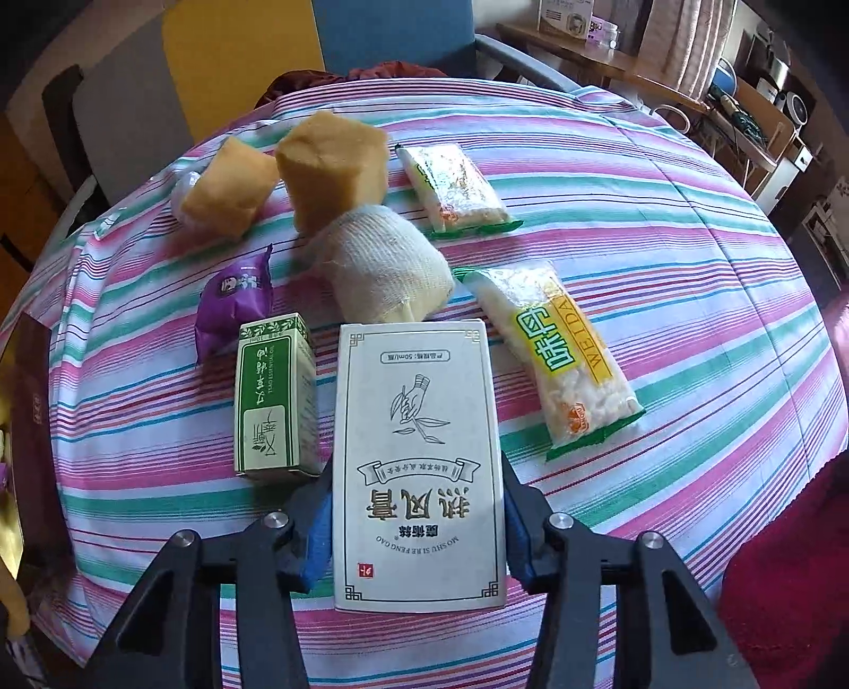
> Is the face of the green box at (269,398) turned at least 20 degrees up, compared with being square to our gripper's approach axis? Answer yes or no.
Yes
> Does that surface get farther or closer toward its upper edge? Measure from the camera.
Farther
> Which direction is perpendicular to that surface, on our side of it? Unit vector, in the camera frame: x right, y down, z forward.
[-0.04, -0.46, -0.89]
